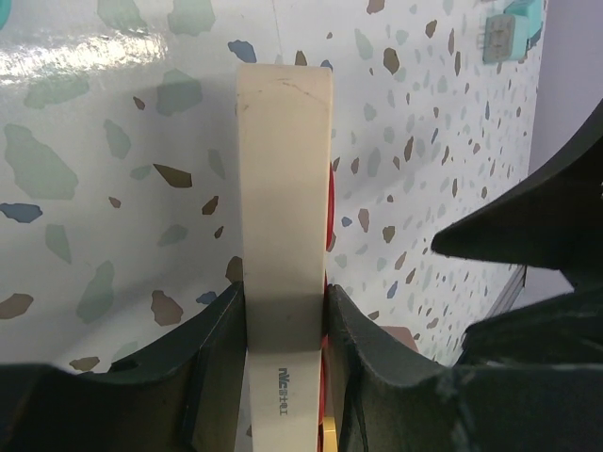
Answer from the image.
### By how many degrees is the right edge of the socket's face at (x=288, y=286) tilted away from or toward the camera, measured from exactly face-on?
3 degrees away

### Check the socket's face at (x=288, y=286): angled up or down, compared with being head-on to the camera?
down

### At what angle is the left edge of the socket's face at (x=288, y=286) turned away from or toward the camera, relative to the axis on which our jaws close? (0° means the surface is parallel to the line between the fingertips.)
5 degrees toward

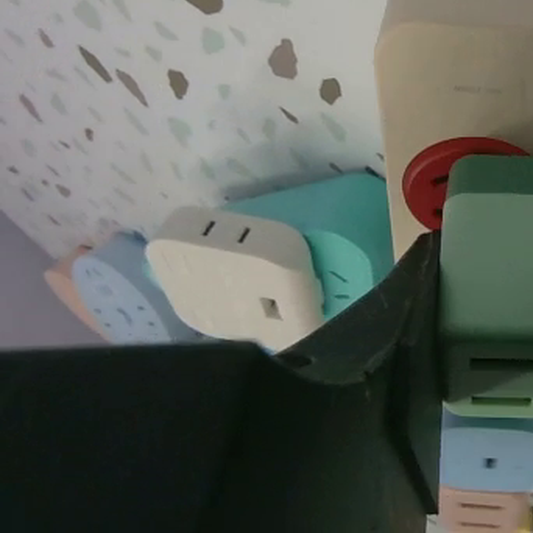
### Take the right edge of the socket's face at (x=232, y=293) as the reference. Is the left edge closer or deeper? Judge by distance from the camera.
deeper

